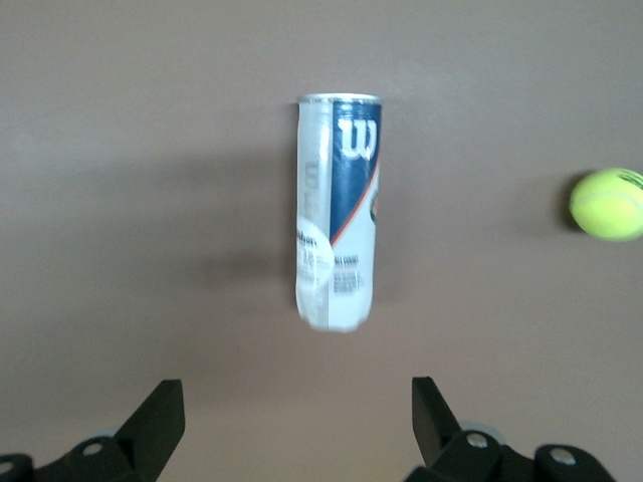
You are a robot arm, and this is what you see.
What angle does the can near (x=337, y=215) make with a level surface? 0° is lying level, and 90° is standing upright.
2 degrees
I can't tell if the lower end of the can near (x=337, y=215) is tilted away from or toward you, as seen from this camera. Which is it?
away
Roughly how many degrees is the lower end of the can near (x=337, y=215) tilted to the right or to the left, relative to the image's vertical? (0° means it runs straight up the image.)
1 degree left
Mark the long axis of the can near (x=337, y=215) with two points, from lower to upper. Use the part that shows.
(x=334, y=331) and (x=339, y=94)
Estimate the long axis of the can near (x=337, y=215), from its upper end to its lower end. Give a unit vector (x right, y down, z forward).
(-0.01, 0.95, 0.30)
